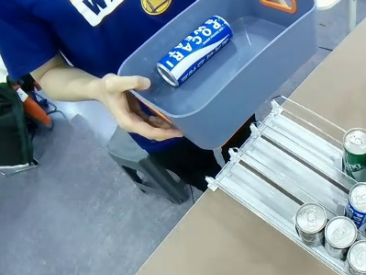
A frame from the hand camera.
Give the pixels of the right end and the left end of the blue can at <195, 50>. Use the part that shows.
<228, 23> and <163, 78>
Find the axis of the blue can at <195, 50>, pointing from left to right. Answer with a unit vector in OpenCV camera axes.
[0.69, -0.71, 0.14]
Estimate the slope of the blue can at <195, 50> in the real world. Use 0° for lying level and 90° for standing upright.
1 degree.
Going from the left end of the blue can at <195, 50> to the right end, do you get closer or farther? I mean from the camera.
Farther.
